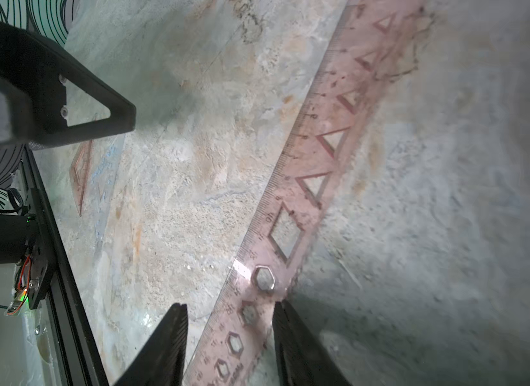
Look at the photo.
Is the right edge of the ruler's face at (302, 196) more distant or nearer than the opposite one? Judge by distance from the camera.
Nearer
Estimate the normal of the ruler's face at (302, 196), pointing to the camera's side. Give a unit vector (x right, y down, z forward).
[-0.43, -0.13, -0.89]
